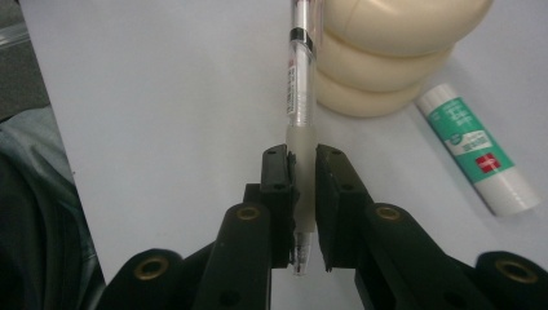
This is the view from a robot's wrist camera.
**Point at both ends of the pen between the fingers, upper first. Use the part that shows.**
(299, 0) and (306, 274)

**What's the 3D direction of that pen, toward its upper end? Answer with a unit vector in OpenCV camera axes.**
[-0.01, -0.99, 0.11]

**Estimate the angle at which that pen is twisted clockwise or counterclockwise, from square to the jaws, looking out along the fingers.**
1° counterclockwise.

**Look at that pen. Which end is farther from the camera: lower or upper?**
The upper end.

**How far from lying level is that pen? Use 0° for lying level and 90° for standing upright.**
16°.

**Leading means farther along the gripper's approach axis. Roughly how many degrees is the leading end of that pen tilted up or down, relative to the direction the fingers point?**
66° up.

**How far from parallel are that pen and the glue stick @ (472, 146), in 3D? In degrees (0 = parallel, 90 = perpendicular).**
26°.

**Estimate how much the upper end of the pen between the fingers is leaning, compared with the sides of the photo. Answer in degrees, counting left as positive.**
1

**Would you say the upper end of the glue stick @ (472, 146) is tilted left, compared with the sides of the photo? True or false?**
True.

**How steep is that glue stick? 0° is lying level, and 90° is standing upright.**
1°.

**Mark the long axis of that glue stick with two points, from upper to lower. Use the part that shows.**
(431, 89) and (519, 211)

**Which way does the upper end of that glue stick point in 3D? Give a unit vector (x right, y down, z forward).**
[-0.36, -0.86, 0.36]

